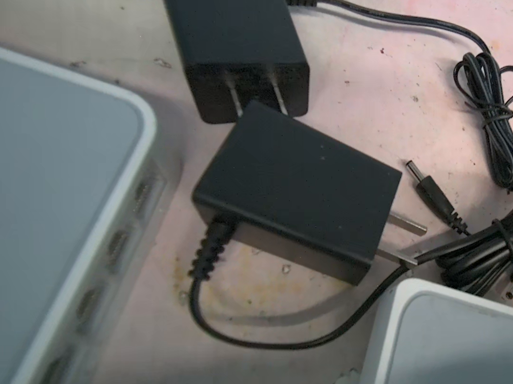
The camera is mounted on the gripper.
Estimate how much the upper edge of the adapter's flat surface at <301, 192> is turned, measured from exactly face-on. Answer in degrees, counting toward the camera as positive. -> -25
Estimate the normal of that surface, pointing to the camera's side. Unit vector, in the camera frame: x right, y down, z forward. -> x=-0.08, y=-0.43, z=-0.90
